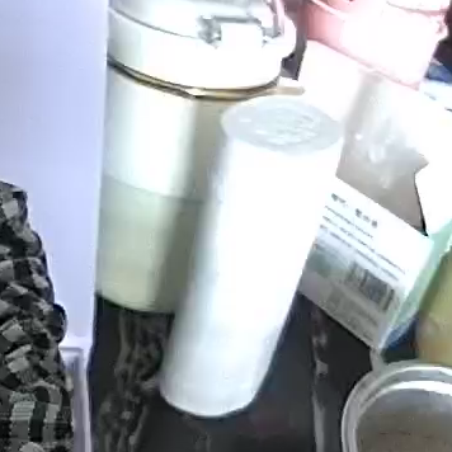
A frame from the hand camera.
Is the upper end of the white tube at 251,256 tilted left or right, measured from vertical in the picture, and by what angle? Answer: Right by 16°.
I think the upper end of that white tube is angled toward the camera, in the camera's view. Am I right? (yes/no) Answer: Yes.
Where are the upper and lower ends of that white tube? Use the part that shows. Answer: 294,92 and 200,419
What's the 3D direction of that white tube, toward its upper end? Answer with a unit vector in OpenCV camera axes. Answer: x=0.21, y=-0.83, z=-0.52
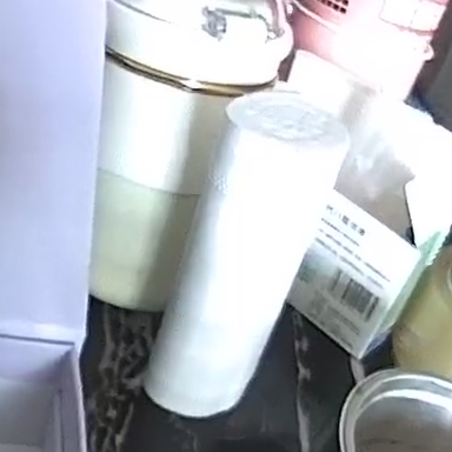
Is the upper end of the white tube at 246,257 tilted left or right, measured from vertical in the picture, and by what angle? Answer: Right by 20°.
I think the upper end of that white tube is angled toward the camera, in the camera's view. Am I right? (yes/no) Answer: Yes.
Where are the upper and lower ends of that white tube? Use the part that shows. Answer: 300,96 and 184,417
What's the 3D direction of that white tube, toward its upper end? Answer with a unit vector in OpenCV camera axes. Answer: x=0.28, y=-0.82, z=-0.51
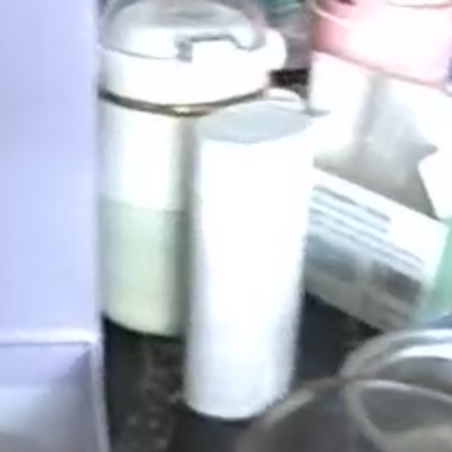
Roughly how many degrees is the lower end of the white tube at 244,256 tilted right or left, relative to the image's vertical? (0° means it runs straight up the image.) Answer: Left by 5°.
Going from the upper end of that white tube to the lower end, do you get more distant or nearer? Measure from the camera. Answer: More distant.
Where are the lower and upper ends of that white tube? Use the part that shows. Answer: 231,420 and 258,92
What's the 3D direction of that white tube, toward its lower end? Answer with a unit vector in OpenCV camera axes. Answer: x=-0.06, y=0.89, z=0.44
